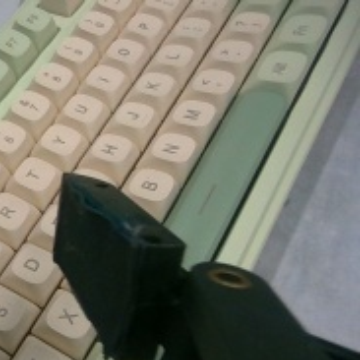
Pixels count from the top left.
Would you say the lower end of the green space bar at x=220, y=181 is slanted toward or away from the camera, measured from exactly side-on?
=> toward
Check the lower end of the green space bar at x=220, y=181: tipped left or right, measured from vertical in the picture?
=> left
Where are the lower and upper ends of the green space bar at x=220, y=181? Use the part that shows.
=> x=175, y=262 and x=271, y=90
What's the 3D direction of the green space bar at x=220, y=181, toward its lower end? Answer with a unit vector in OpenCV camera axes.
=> [-0.35, 0.69, -0.63]
